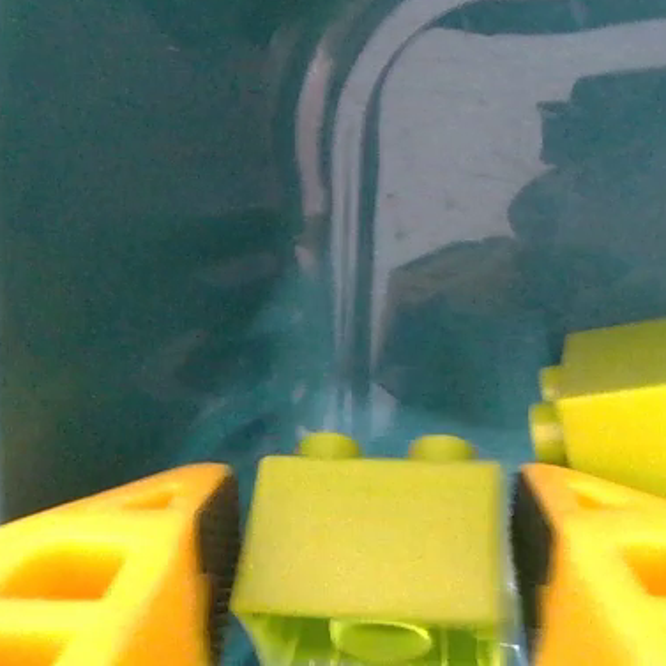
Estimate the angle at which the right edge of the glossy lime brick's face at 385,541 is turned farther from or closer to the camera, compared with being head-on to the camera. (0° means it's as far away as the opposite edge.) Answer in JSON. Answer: {"direction": "closer", "degrees": 4}
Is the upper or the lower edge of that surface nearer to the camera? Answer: Lower.
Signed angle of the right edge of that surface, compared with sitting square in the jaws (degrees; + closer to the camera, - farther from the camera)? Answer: 5
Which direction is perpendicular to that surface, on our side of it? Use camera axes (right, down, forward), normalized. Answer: x=-0.13, y=-0.54, z=-0.83
